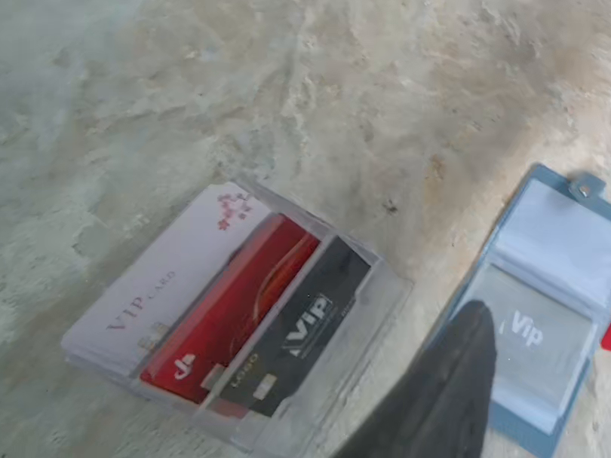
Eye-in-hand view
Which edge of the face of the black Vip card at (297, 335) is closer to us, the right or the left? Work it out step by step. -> Normal (right, down, forward): (0.64, 0.31, -0.70)
Result: The left edge.
